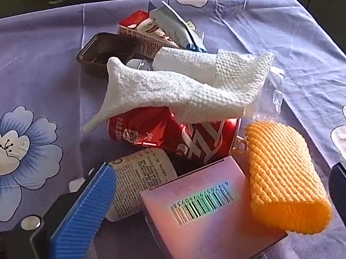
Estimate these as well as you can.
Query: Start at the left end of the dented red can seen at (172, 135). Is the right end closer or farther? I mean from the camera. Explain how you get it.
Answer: Ends: right (236, 151); left (109, 117)
Axis, left to right (right, down, forward): [0.94, 0.24, -0.23]
Result: closer
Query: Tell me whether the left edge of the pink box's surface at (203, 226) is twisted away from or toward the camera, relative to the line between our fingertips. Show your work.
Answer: Normal (right, down, forward): [0.04, -0.62, -0.78]
Line between the fingertips: [0.99, 0.02, -0.16]
Result: toward
